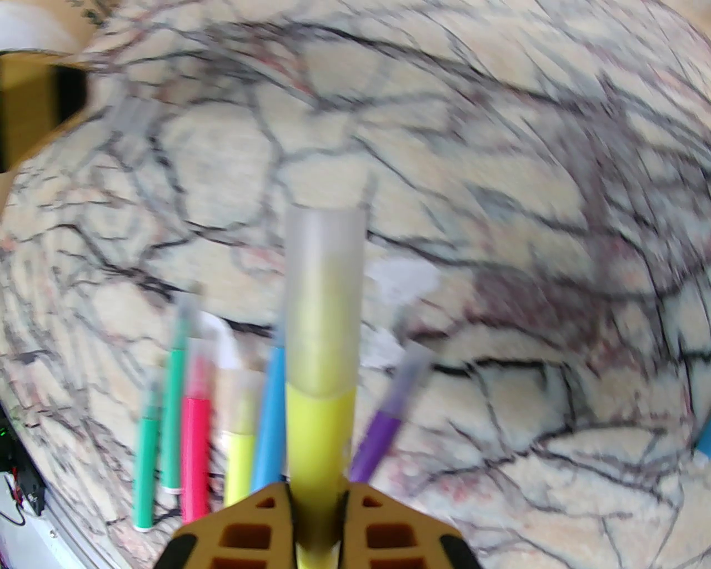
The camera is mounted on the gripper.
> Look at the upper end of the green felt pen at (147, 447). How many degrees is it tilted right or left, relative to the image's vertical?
6 degrees right
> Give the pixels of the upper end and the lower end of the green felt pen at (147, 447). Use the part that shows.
(159, 360) and (141, 531)
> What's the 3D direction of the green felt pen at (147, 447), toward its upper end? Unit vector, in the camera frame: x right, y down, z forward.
(0.18, -0.97, 0.17)
